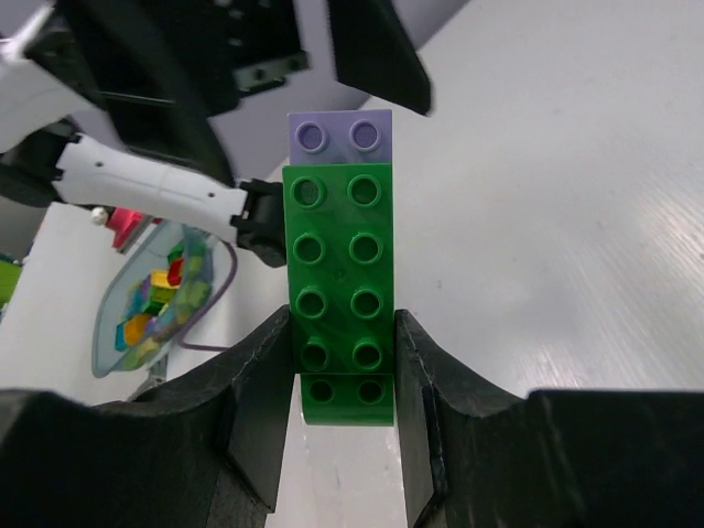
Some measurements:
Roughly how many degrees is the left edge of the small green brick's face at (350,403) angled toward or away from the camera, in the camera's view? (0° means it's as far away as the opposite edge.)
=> 3 degrees away from the camera
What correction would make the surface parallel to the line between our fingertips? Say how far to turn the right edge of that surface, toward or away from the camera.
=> turn it 1 degree away from the camera
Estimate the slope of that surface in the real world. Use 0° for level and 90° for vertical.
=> 58 degrees
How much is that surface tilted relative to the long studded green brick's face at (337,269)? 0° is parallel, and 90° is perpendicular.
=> 3 degrees
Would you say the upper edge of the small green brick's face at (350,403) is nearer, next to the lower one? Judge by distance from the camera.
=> yes
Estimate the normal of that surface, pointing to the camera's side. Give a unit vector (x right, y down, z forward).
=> [-0.04, 0.23, -0.97]
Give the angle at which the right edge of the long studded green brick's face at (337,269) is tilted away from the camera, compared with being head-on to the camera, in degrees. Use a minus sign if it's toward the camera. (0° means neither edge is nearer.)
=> -2
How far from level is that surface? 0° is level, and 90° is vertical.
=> 59 degrees
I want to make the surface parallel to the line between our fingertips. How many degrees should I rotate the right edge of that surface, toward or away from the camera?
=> turn it 2 degrees toward the camera
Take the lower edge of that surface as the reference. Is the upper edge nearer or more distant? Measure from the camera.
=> nearer
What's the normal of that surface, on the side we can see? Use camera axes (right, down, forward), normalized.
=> [0.01, 0.20, -0.98]
